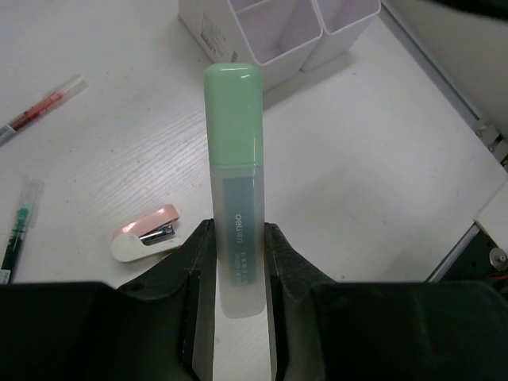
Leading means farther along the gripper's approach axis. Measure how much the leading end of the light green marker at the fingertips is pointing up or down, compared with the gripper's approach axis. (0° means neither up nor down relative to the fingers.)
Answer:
55 degrees up
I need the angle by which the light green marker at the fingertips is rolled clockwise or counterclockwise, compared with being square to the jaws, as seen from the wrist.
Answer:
4 degrees counterclockwise
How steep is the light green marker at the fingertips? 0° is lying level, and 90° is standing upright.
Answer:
29 degrees
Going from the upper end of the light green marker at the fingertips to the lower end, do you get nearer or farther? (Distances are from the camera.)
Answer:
farther
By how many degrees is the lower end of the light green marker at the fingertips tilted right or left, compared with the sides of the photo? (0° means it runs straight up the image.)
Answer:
4 degrees right
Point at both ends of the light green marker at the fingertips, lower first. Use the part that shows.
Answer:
(247,317) and (227,63)
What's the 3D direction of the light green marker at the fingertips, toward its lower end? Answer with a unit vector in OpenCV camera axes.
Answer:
[0.06, 0.96, 0.26]
